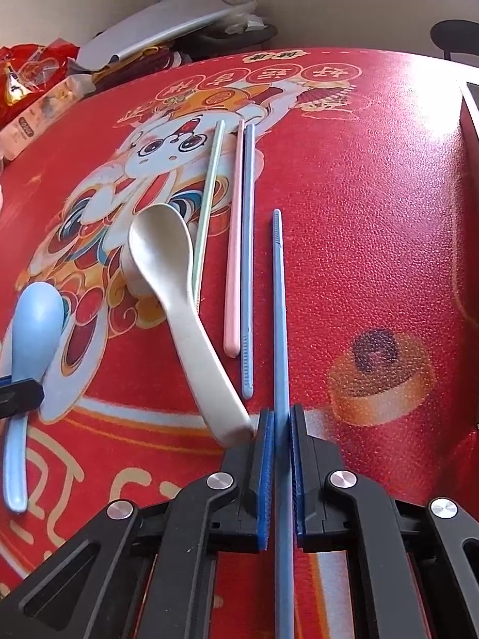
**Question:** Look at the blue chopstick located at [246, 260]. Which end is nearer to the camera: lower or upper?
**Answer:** lower

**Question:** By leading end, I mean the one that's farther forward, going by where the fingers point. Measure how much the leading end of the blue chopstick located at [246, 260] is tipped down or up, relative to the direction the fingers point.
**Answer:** up by 52 degrees

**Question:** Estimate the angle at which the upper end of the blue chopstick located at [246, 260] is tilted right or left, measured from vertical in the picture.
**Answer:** right by 1 degree

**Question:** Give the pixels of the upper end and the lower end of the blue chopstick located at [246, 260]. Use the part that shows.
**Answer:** [250, 123] and [247, 398]

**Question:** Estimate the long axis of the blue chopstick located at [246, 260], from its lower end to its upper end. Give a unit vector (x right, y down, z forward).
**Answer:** x=0.01, y=-0.88, z=0.47

